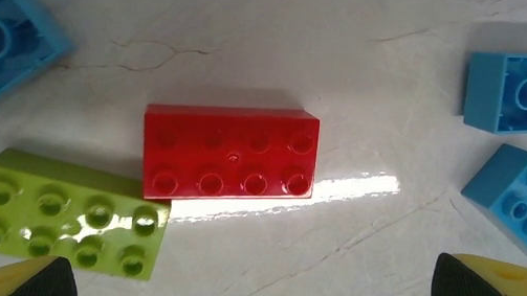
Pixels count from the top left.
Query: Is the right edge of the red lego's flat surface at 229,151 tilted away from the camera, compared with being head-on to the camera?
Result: Yes
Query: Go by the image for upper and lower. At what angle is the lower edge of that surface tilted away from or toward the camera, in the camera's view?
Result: Away by 16 degrees
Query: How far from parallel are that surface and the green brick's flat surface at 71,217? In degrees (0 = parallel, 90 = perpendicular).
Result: 2 degrees
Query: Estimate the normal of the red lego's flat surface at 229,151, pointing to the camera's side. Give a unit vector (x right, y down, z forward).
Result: x=0.23, y=0.27, z=-0.94
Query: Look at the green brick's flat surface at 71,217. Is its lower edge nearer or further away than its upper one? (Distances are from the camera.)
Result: Further away
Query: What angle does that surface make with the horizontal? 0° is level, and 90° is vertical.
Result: 3 degrees
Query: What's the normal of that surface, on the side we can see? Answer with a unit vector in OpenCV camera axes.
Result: x=0.23, y=0.24, z=-0.94
